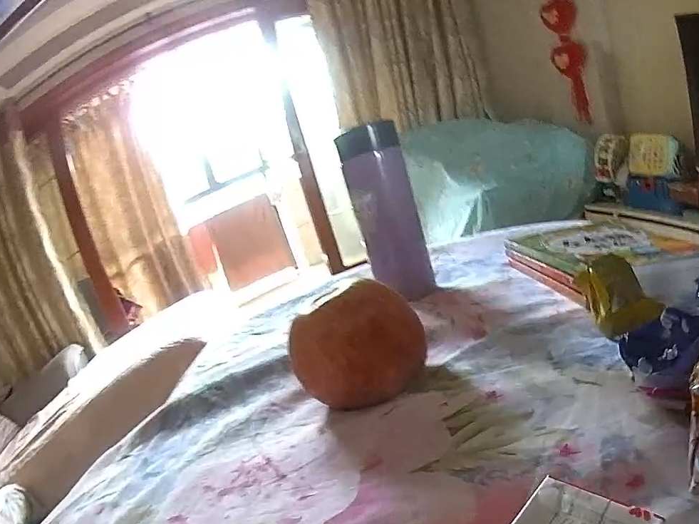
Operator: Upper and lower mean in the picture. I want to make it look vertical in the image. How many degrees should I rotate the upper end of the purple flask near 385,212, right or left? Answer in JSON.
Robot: {"turn": "right", "degrees": 17}
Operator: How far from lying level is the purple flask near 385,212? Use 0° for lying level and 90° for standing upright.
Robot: 86°.
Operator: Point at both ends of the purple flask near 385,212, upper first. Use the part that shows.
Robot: 358,125 and 412,300
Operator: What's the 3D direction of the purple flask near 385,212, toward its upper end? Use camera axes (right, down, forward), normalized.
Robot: [-0.34, -0.93, -0.13]
